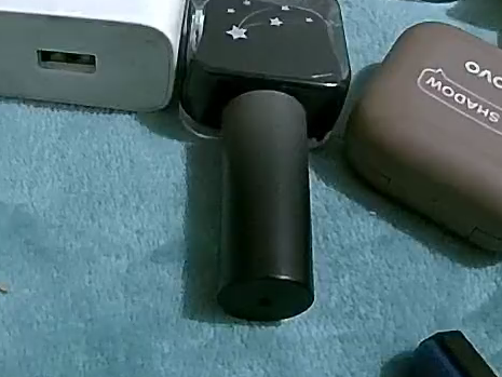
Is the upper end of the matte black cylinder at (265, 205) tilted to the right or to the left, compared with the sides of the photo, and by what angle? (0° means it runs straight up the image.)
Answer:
left by 1°
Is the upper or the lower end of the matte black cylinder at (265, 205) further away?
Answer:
upper
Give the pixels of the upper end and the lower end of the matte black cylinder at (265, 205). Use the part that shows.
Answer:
(261, 90) and (265, 320)
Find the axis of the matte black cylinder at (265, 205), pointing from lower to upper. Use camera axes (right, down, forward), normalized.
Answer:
(-0.01, -0.84, 0.54)
